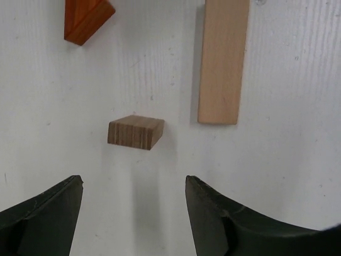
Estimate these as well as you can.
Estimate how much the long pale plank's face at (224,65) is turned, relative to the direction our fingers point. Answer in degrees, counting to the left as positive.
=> 14
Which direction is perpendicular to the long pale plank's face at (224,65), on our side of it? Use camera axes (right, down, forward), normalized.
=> [-0.08, 0.13, -0.99]
